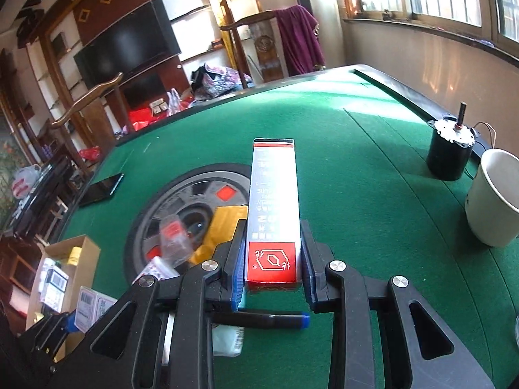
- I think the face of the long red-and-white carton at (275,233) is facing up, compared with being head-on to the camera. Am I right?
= Yep
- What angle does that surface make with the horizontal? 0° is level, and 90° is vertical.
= 12 deg
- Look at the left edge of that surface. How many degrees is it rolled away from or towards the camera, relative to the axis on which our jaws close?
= Away from the camera by 6 deg
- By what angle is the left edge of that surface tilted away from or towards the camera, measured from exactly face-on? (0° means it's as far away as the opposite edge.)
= Away from the camera by 5 deg
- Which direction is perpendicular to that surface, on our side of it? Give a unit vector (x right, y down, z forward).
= x=-0.14, y=-0.56, z=-0.82
